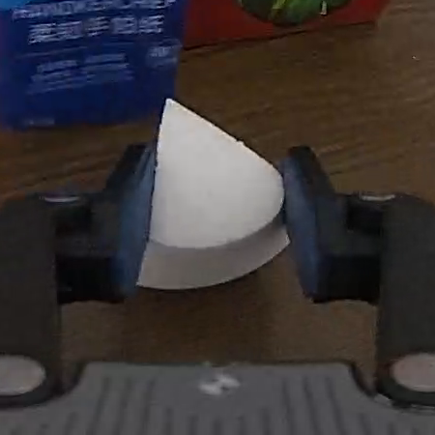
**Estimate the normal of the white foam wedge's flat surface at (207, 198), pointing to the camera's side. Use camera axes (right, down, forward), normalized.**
(0.09, -0.30, -0.95)

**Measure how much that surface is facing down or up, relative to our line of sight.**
up by 19°

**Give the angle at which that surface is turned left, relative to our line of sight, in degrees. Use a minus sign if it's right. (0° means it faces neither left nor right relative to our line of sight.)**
-5

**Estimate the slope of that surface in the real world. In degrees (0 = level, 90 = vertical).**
20°

